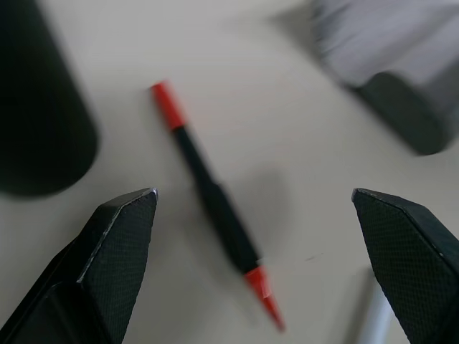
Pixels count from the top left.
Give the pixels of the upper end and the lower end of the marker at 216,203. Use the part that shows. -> 154,84 and 283,330
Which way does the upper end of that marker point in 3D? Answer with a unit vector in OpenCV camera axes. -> (-0.46, -0.83, 0.32)
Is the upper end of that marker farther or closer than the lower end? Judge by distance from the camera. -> farther
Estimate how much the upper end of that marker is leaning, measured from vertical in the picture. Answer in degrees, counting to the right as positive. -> -28
